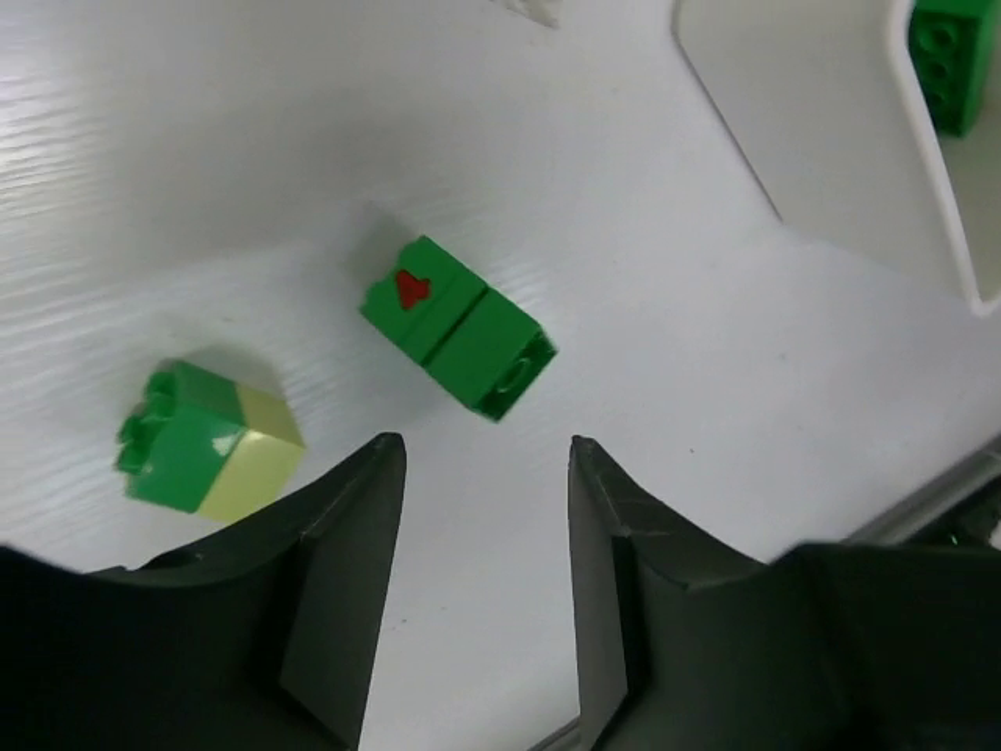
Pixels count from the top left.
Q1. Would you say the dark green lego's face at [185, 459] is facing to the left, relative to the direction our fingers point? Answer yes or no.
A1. No.

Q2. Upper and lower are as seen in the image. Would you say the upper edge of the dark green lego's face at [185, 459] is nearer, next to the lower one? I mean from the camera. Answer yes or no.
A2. Yes.

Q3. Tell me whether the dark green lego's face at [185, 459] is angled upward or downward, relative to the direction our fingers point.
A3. Upward.

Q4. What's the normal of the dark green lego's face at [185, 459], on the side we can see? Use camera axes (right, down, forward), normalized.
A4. [0.44, 0.37, -0.82]

